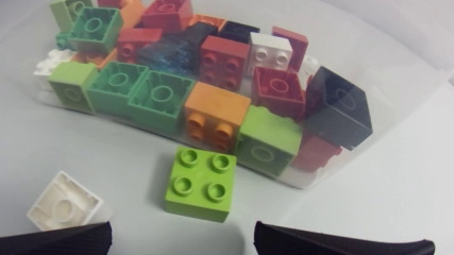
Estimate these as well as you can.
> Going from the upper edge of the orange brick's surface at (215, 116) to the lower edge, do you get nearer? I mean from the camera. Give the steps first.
Normal (right, down, forward): (-0.31, 0.75, -0.59)
Result: no
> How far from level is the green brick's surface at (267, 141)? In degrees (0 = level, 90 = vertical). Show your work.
Normal (right, down, forward): (-0.31, 0.73, -0.61)
Up: (0.15, -0.63, -0.77)
Result: 88 degrees
